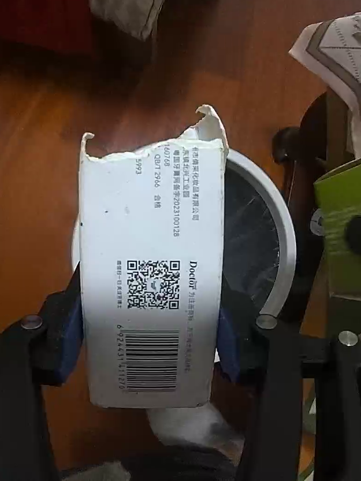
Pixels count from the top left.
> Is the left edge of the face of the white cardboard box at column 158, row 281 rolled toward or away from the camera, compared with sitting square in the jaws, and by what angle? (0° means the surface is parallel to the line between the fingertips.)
Away from the camera by 2°.
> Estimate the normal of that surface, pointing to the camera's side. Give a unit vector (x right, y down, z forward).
(0.09, 0.07, -0.99)
